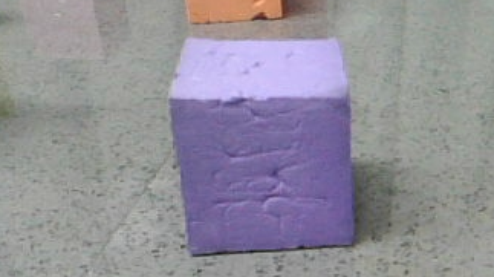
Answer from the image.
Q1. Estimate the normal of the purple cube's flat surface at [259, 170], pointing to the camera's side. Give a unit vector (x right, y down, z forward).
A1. (-0.04, 0.39, -0.92)

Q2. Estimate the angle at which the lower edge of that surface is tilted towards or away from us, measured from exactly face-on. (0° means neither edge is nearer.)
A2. 25° away from us

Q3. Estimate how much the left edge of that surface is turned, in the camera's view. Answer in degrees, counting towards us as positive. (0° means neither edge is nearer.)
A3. -1

